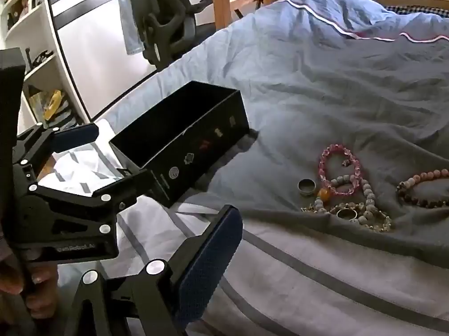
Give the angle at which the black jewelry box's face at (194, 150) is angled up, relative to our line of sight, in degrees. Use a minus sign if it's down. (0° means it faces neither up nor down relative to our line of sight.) -17
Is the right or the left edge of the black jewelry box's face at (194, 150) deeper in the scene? The right edge.
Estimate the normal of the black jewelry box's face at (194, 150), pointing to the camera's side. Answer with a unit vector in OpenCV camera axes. [0.66, 0.28, -0.70]
